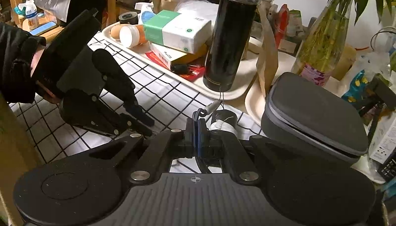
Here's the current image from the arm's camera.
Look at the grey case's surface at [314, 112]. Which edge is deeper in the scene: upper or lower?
upper
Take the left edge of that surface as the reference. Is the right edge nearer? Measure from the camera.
no
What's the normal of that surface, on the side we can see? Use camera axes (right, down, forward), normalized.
[0.10, -0.68, -0.73]
